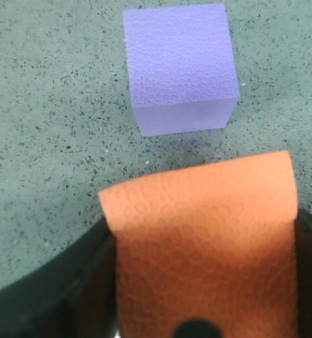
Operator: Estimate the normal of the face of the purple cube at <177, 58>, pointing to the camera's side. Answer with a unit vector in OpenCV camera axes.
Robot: (-0.07, -0.20, -0.98)
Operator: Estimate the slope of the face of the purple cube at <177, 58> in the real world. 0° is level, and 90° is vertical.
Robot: 1°
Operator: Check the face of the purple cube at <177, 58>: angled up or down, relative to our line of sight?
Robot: up
